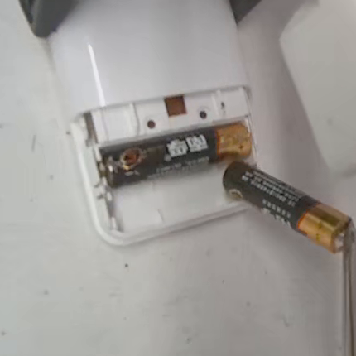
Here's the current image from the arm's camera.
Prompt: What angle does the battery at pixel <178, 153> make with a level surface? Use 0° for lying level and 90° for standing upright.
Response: 3°.

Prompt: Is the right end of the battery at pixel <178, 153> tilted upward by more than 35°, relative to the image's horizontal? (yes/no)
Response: No.

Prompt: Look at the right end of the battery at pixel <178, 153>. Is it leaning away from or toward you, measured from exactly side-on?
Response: Away from me.

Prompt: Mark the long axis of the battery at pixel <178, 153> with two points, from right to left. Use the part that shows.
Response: <251, 135> and <100, 172>

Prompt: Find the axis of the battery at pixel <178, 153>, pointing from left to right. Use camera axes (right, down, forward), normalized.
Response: [0.92, -0.23, 0.30]

